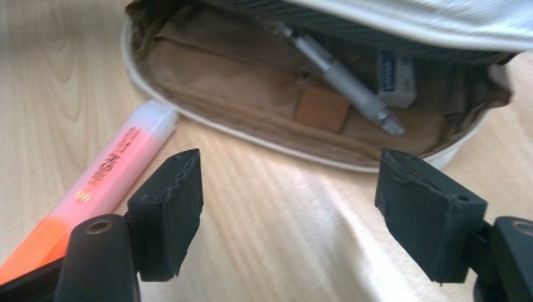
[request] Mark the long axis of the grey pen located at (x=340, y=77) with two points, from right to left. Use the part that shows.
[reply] (x=400, y=135) and (x=281, y=19)
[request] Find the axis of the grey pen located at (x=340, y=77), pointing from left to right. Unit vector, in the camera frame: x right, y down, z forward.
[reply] (0.55, 0.74, -0.38)
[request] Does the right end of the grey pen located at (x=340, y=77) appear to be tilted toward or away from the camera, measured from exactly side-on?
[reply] Toward the camera
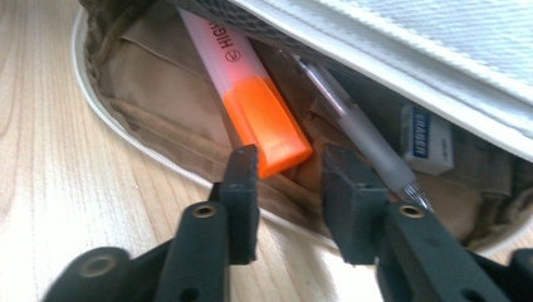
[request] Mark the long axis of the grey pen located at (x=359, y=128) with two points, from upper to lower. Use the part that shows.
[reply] (x=299, y=50) and (x=424, y=213)
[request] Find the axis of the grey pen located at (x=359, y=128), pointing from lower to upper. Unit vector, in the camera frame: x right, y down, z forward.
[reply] (-0.51, -0.81, 0.29)
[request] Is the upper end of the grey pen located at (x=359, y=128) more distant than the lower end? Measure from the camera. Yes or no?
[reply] Yes
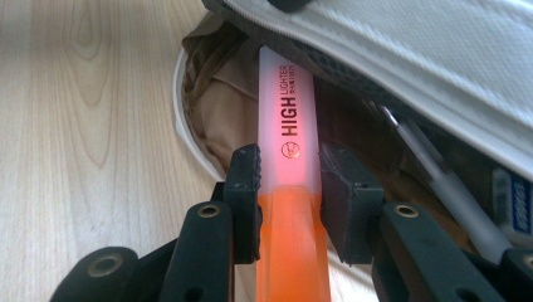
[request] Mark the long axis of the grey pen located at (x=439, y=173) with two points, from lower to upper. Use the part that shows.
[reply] (x=505, y=261) and (x=387, y=103)
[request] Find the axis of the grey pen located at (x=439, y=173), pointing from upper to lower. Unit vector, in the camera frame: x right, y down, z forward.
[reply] (0.42, 0.84, -0.35)
